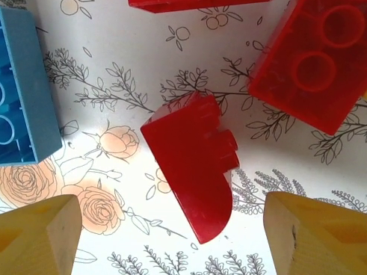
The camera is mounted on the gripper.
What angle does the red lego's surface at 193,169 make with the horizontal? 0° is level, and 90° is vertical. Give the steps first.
Normal (right, down, forward): [-0.14, 0.27, -0.95]
Up: [-0.14, 0.32, -0.94]
Result: 3°
